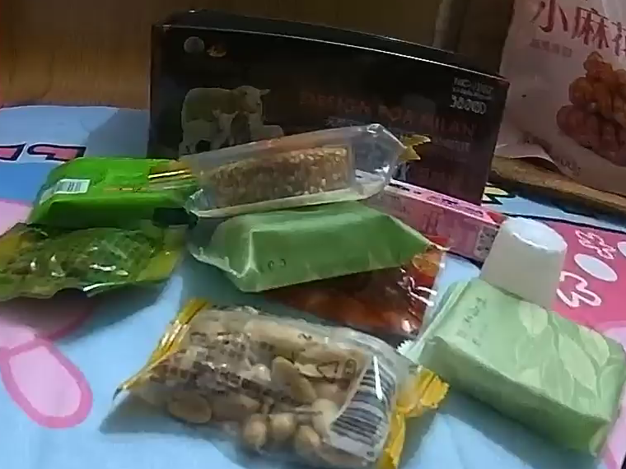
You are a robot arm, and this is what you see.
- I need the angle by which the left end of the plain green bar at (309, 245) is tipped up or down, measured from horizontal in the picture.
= down by 4 deg
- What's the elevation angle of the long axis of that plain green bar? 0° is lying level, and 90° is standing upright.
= 9 deg
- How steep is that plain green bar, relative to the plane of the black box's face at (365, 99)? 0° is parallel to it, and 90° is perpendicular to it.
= 2 deg
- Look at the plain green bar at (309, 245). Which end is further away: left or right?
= the right end
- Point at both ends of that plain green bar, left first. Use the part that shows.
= (187, 256) and (430, 238)
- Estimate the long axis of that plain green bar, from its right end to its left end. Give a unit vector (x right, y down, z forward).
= x=-0.98, y=0.08, z=-0.19
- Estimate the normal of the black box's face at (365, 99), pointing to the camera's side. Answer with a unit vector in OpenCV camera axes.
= x=0.17, y=0.42, z=-0.89
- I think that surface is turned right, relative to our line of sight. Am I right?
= yes
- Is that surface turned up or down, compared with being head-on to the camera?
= down
